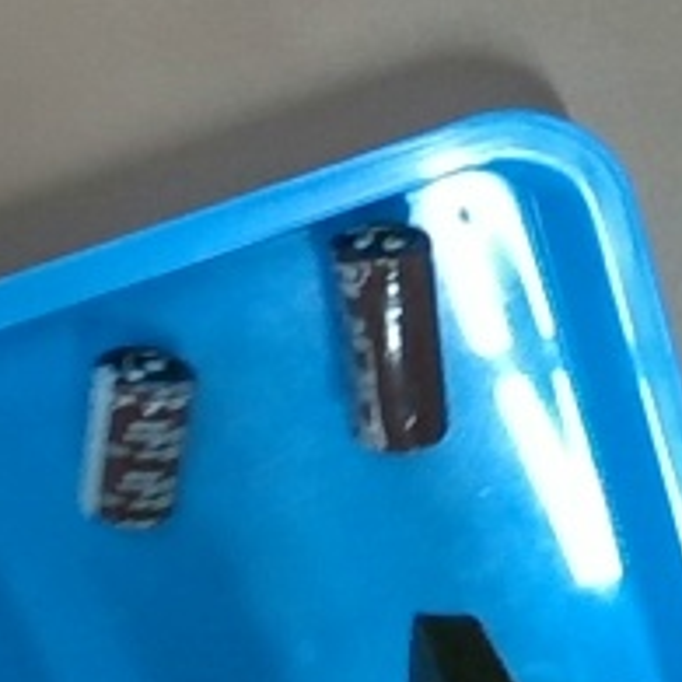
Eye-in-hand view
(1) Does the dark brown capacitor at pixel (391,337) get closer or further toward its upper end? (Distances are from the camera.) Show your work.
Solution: Ends: upper (374,224); lower (408,451)
Axis, lower to upper (right, down, forward): (-0.14, -0.92, -0.37)
Result: closer
